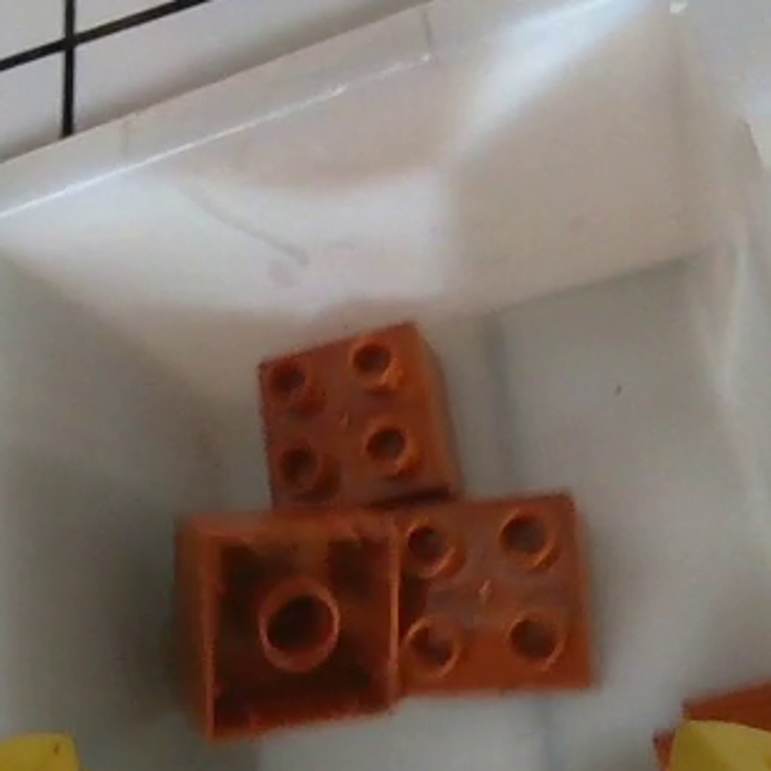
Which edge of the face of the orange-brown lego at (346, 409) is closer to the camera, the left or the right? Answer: Right.
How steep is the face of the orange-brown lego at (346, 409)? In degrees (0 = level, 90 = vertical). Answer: 7°.
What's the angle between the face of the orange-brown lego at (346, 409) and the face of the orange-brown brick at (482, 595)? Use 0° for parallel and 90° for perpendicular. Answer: 2°.
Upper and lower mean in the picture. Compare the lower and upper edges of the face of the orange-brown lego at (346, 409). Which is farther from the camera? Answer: Upper.
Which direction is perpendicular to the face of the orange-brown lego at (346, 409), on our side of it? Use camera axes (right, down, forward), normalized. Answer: [-0.20, -0.25, -0.95]
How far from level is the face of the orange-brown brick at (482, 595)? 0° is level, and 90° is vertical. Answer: 7°.
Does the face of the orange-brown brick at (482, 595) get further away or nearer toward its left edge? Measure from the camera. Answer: Further away.
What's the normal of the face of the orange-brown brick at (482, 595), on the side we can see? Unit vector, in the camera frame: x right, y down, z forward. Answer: [-0.23, -0.22, -0.95]
